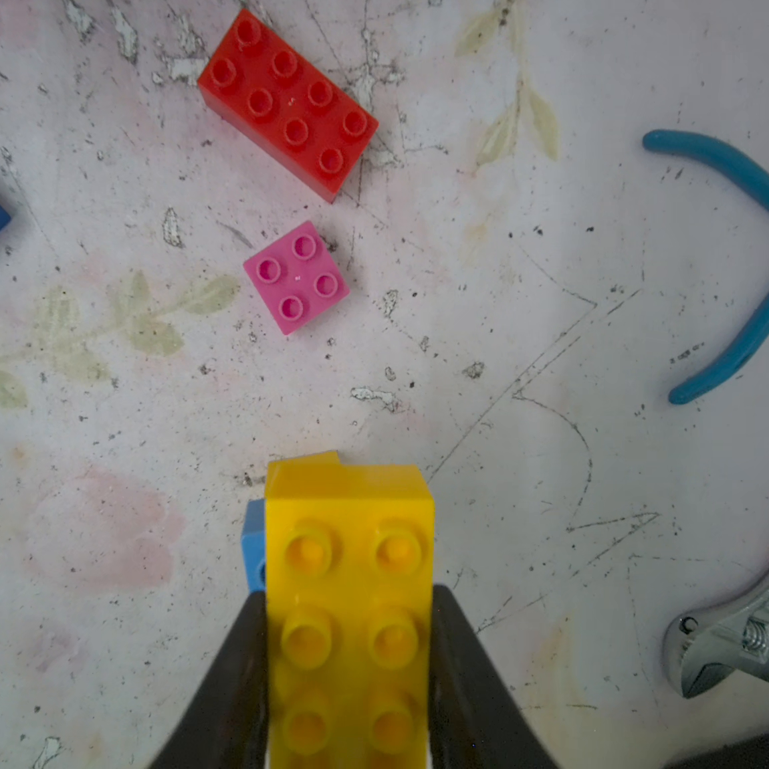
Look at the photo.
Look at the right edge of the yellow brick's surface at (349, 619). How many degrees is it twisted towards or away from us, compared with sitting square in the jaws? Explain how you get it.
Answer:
Normal (right, down, forward): (0.14, 0.07, -0.99)
Line between the fingertips: (1.00, 0.01, 0.09)
Result: Away by 3°.
